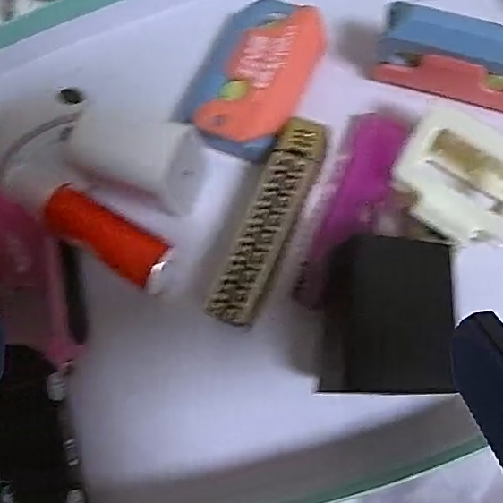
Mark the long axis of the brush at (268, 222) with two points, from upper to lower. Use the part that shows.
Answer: (310, 119) and (225, 324)
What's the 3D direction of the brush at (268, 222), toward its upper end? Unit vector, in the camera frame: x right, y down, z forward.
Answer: [0.38, -0.91, 0.18]
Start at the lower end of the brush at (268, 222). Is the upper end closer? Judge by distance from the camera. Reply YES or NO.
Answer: NO
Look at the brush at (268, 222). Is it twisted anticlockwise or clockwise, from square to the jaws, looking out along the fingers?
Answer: Clockwise
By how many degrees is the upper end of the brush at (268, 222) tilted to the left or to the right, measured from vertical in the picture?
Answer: 23 degrees to the right
